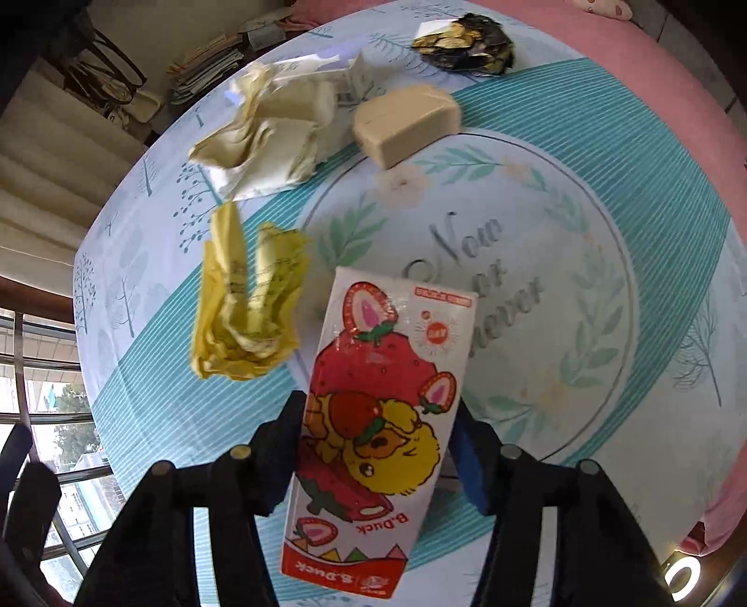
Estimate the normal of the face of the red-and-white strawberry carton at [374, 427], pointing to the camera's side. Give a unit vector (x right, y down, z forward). (-0.04, -0.19, -0.98)
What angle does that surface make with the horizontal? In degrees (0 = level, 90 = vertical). 9 degrees
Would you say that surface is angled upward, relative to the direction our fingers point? yes
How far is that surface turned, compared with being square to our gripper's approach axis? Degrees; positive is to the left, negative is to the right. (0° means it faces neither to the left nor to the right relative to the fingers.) 3
